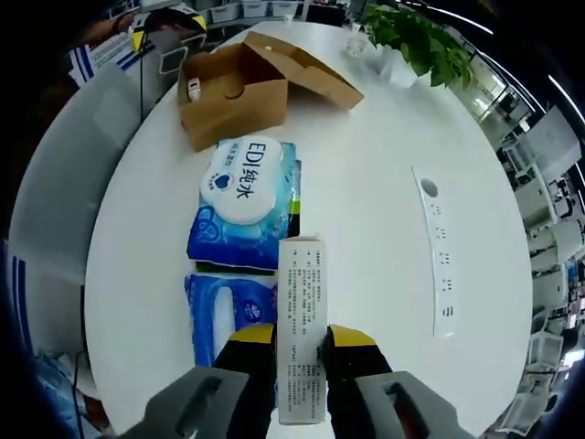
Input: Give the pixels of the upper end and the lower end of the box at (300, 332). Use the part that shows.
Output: (301, 237) and (300, 424)
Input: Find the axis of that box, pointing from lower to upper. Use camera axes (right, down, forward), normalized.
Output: (0.02, -0.92, 0.40)
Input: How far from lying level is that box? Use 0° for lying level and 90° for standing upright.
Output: 1 degree.
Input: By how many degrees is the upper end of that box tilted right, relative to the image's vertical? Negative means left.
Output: 0
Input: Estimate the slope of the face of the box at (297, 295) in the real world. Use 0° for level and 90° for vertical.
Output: 5 degrees.
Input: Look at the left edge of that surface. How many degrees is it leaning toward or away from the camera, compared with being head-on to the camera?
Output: Toward by 2 degrees.
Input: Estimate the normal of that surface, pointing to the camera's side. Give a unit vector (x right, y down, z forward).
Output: (0.01, -0.43, -0.90)
